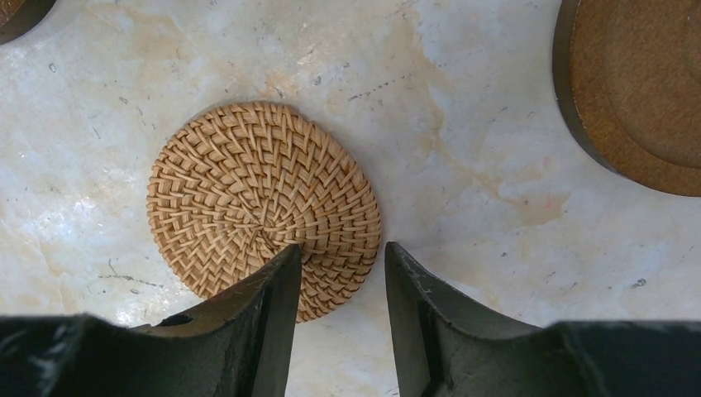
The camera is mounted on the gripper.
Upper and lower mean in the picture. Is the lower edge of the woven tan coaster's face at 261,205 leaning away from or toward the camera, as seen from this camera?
Away.
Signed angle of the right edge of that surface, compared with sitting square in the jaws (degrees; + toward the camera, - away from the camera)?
3
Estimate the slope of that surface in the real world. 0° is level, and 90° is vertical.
3°.
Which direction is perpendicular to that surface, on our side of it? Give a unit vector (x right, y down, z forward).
(-0.04, 0.33, -0.94)
